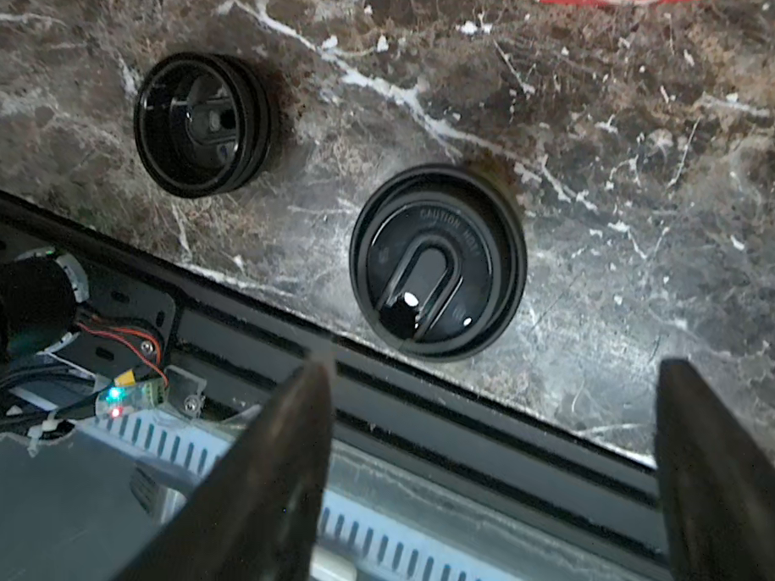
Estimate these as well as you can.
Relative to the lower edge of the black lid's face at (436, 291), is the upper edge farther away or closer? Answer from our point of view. closer
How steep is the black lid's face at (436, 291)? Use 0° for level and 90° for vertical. 6 degrees
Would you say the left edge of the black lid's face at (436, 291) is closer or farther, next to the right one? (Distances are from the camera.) farther
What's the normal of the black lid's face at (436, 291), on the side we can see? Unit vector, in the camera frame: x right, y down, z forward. [-0.21, 0.28, -0.94]
